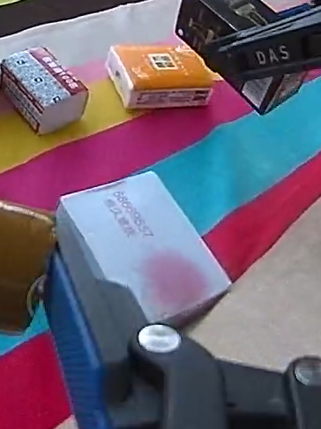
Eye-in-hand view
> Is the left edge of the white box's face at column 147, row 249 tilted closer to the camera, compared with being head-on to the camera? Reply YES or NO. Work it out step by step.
Normal (right, down, forward): x=0.30, y=-0.58, z=-0.76
Result: YES
